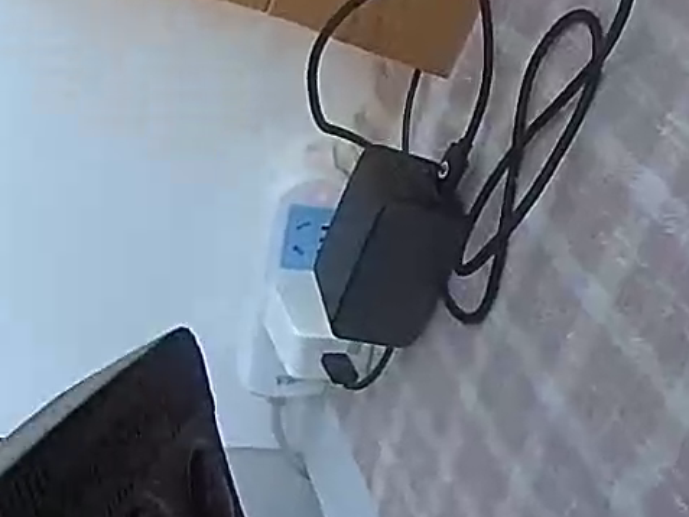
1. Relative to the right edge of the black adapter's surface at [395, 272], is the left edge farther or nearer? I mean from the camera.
nearer
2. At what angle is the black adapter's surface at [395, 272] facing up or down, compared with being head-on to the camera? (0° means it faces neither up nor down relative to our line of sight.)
38 degrees down
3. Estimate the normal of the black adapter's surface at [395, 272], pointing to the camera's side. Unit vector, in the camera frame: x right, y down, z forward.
x=0.20, y=0.59, z=-0.78
